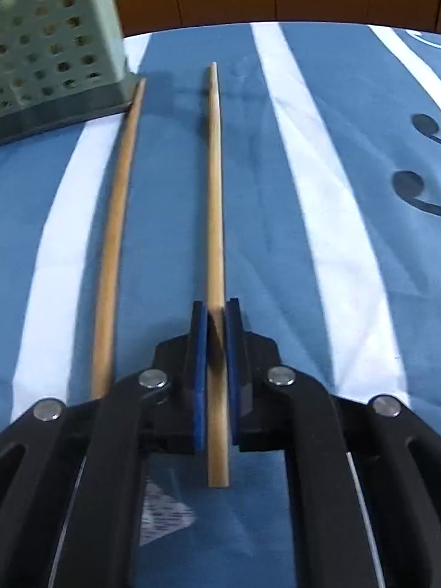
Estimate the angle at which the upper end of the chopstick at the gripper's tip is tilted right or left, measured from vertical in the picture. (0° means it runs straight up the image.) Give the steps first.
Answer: Ends: upper (213, 63); lower (219, 487)
Result: 1 degree left
